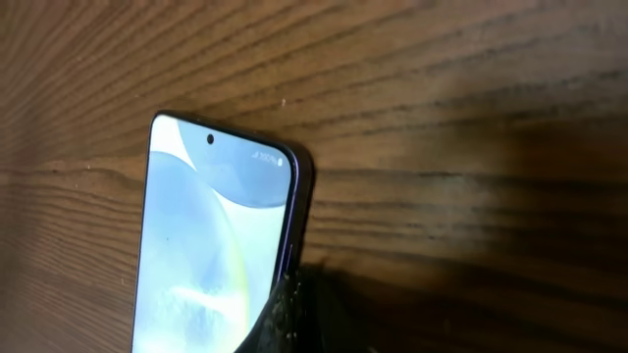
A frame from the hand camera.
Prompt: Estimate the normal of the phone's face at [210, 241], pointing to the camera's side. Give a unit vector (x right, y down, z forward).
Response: x=-0.53, y=0.07, z=-0.85

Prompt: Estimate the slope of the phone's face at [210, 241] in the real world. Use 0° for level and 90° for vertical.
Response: 0°.

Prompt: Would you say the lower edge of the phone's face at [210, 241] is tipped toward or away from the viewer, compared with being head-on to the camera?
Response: Away.

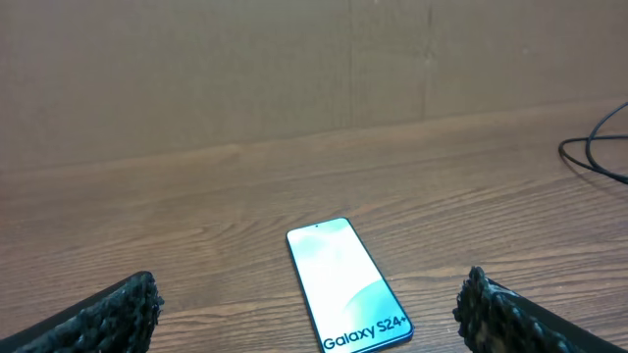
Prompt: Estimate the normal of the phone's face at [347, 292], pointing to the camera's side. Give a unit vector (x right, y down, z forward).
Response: x=-0.11, y=-0.84, z=-0.53

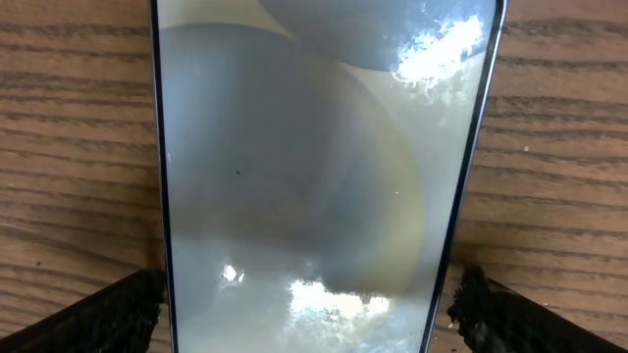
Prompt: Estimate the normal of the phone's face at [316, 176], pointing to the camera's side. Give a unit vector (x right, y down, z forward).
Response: x=-0.01, y=0.27, z=-0.96

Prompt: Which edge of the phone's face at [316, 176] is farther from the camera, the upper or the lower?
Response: Lower.

